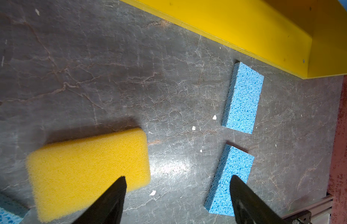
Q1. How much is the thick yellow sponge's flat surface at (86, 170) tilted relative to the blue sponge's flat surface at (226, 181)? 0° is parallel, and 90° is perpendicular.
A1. 1 deg

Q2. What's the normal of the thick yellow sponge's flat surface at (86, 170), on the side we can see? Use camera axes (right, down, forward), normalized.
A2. [0.38, 0.05, -0.92]

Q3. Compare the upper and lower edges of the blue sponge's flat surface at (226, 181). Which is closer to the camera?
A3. Upper

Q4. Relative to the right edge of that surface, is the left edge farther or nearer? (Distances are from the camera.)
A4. Nearer

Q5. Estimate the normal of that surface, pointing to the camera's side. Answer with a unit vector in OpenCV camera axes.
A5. [0.37, 0.07, -0.92]

